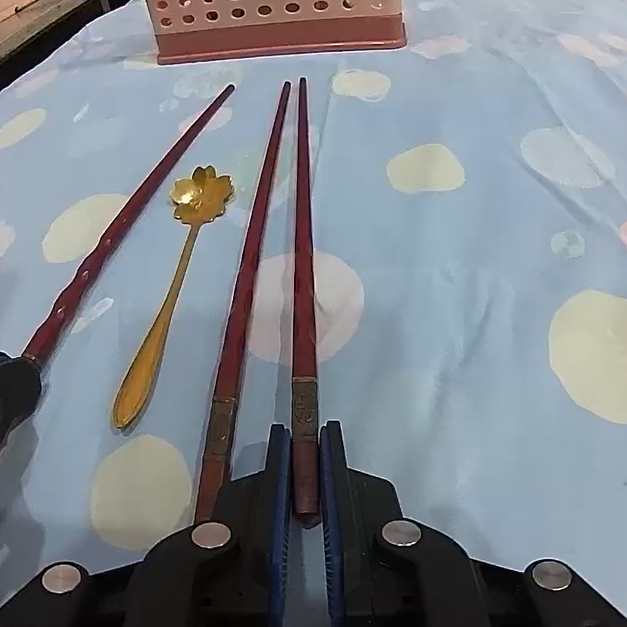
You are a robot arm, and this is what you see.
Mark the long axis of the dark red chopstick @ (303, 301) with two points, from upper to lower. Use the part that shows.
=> (303, 77) and (305, 525)
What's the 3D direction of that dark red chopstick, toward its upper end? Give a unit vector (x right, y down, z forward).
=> (-0.02, -0.77, 0.64)
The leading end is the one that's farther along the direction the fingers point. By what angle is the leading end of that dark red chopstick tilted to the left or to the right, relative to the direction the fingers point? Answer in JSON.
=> {"direction": "left", "degrees": 1}
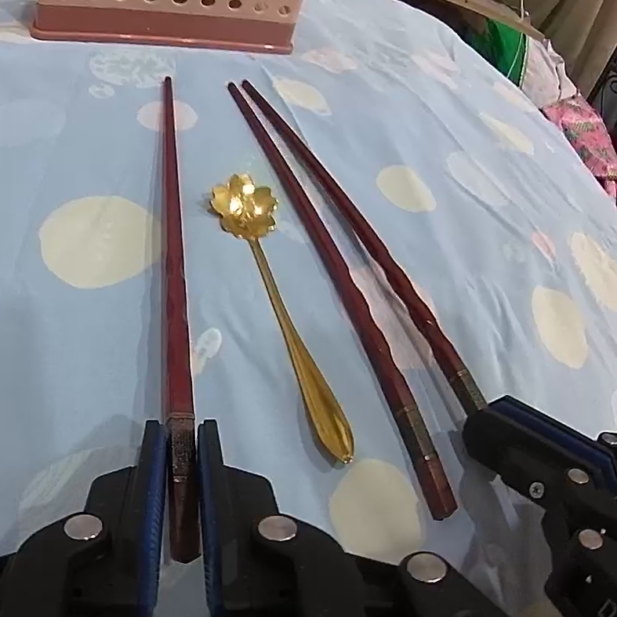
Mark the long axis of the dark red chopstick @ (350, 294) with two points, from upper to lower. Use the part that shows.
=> (228, 83) and (447, 517)
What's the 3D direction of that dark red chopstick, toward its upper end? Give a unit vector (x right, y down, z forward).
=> (-0.37, -0.82, 0.44)
